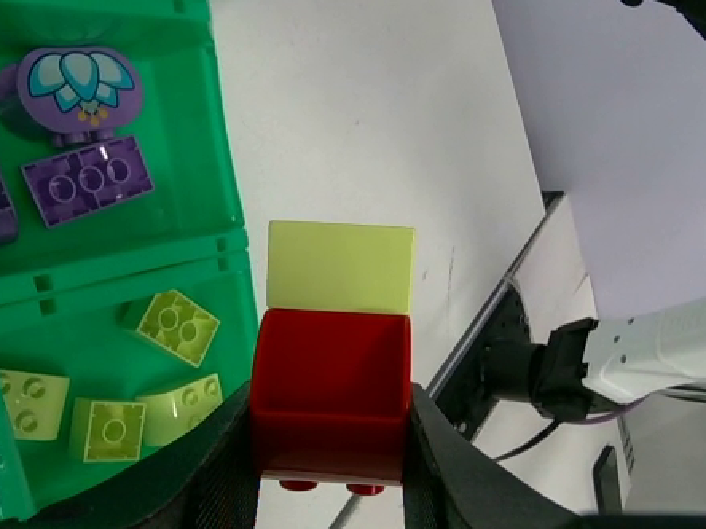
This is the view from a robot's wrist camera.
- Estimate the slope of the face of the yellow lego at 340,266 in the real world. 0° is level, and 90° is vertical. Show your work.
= Normal (right, down, forward): x=-0.05, y=0.01, z=-1.00
Up: x=0.76, y=-0.01, z=-0.64
Result: 53 degrees
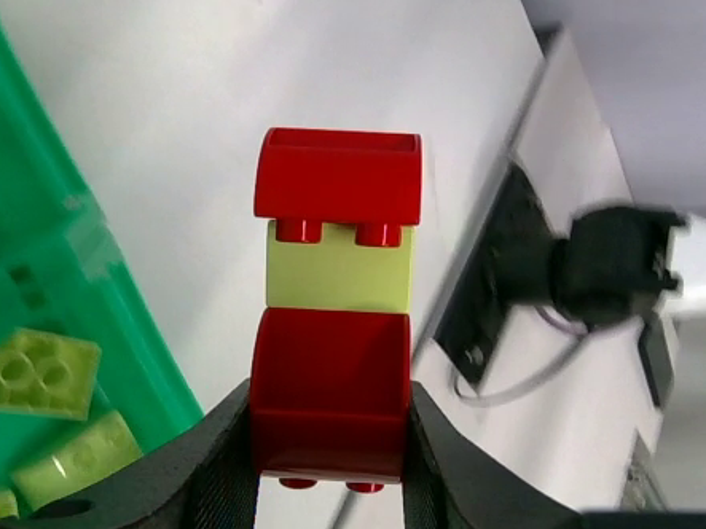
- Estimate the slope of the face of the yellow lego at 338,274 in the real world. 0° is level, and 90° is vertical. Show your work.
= Normal (right, down, forward): x=0.05, y=0.15, z=-0.99
Up: x=0.75, y=-0.02, z=-0.66
Result: 46 degrees
